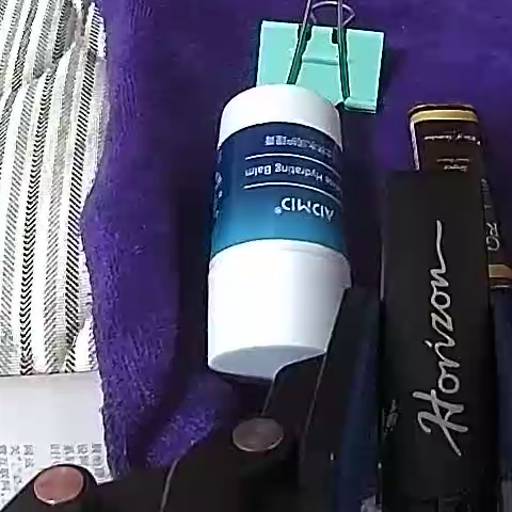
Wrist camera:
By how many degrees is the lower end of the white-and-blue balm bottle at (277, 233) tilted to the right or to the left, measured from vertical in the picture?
to the left by 1°
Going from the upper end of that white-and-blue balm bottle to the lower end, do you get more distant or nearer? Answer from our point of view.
nearer
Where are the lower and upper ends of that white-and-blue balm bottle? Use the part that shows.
(277, 385) and (283, 81)
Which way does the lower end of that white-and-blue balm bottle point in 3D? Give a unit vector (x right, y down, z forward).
[-0.04, 0.90, -0.43]
